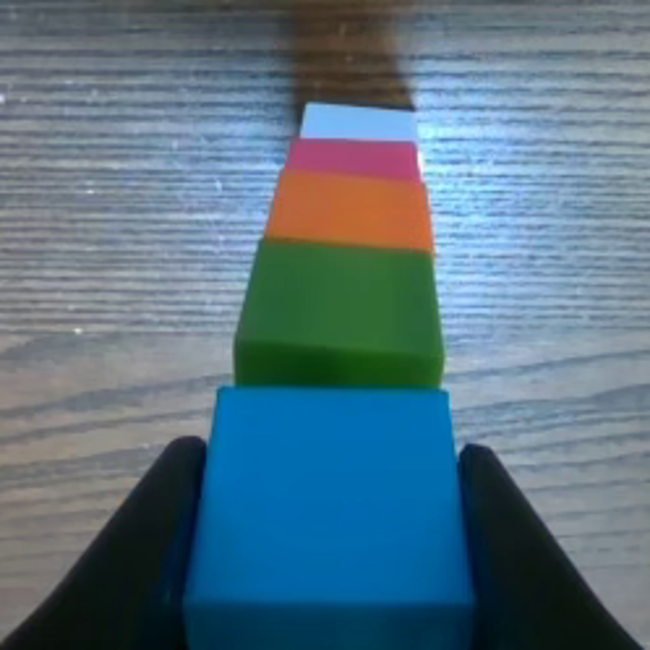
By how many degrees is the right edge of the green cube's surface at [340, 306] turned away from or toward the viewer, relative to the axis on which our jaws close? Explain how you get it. Normal (right, down, forward): x=0.06, y=-0.81, z=-0.58
Line between the fingertips: x=1.00, y=0.03, z=0.00
Result: Away from the viewer by 2 degrees.
